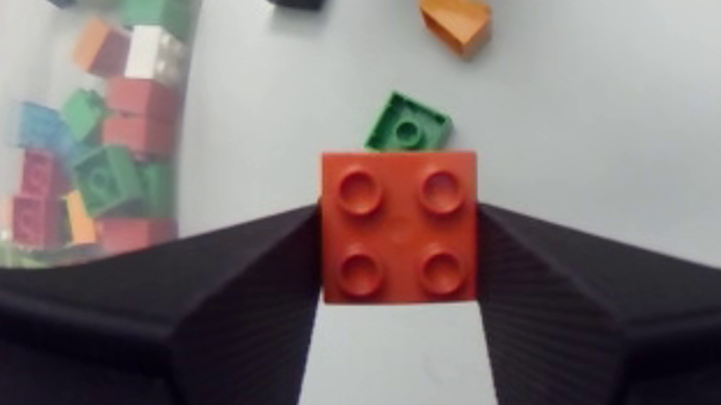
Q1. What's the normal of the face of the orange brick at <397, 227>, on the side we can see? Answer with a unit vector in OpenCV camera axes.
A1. [-0.07, 0.06, -1.00]

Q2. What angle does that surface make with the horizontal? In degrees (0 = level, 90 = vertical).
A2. 11°

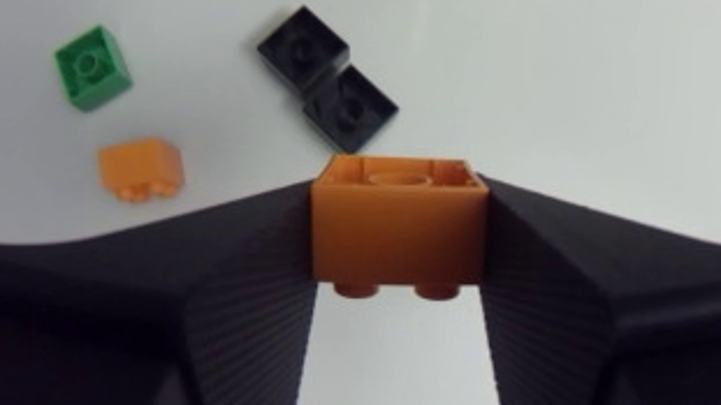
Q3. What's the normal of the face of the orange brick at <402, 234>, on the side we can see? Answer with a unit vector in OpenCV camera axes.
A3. [-0.10, 0.35, -0.93]

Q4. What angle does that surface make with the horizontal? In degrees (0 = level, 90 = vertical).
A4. 27°

